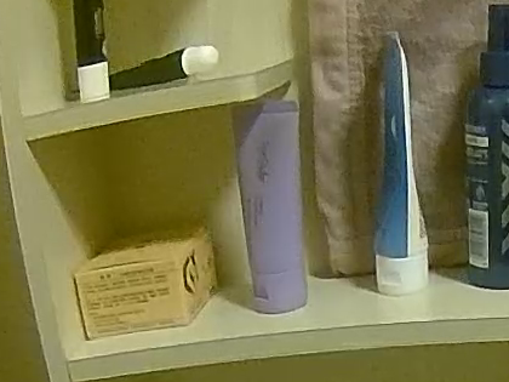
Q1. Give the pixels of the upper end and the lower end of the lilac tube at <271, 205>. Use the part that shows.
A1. <265, 98> and <281, 313>

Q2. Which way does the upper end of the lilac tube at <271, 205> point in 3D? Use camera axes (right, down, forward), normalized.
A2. x=-0.12, y=-0.98, z=-0.13

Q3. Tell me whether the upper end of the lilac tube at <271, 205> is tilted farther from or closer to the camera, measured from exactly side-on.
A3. Closer.

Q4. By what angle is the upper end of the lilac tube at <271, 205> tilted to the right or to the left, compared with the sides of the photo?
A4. 4° left.

